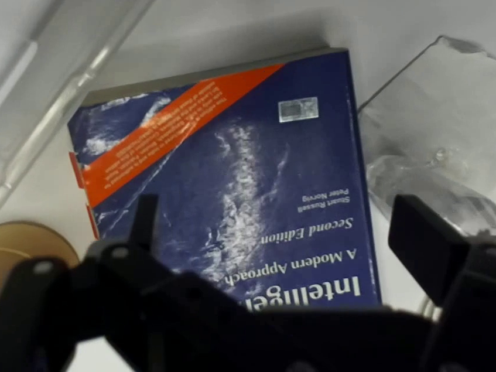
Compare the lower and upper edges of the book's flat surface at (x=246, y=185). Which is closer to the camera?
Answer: The upper edge.
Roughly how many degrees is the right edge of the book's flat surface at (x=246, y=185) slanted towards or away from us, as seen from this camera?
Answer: 10 degrees away from us.
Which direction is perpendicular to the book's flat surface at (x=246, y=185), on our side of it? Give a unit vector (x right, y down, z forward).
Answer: (0.16, 0.28, -0.95)
